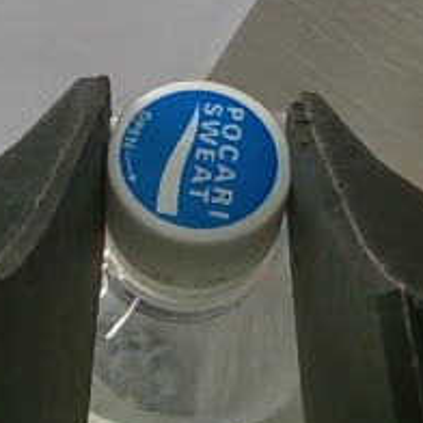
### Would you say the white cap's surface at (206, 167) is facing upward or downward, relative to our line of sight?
Up

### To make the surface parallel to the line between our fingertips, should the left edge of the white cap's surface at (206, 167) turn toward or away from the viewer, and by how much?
Turn it 8 degrees away from the viewer

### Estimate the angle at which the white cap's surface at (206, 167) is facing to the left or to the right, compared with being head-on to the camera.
9 degrees right

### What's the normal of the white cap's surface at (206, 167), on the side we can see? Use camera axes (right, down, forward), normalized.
x=0.14, y=-0.48, z=-0.87

